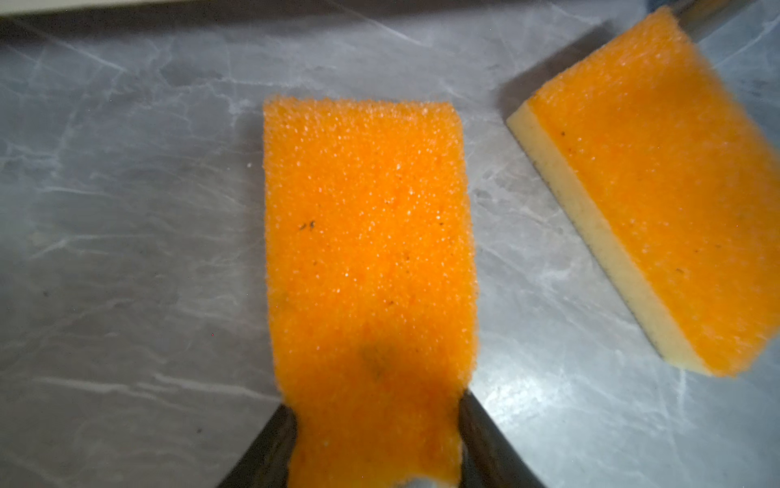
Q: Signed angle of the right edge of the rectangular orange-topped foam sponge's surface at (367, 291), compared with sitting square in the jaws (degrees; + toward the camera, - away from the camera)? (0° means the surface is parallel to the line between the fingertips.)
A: -4
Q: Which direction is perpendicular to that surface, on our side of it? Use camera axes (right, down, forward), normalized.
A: x=0.11, y=-0.12, z=-0.99
